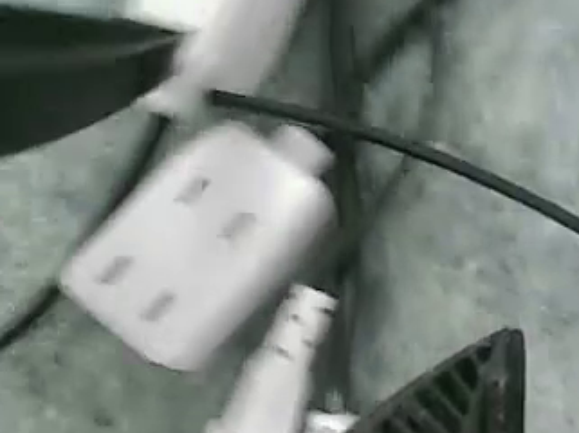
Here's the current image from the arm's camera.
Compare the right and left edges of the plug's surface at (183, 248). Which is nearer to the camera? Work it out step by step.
Normal (right, down, forward): (-0.29, -0.23, -0.93)
Result: Right
